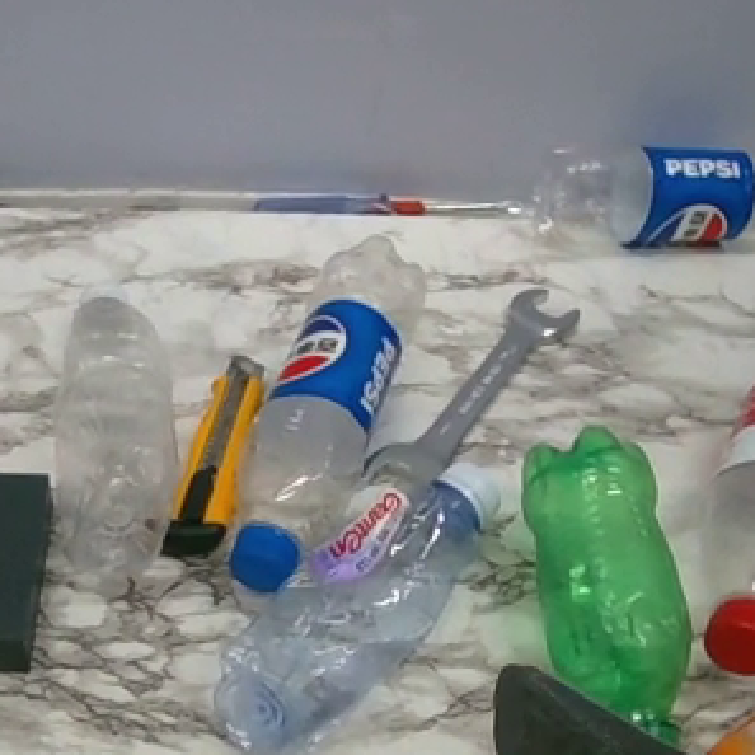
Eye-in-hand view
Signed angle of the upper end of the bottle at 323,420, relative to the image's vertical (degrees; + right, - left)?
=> 23
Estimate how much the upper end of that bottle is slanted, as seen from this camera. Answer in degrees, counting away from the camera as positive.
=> 39
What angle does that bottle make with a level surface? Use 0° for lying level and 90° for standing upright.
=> 9°
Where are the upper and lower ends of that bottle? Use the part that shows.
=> 397,242 and 252,589
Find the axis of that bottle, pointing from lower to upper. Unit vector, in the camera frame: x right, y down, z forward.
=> (0.27, -0.70, 0.66)
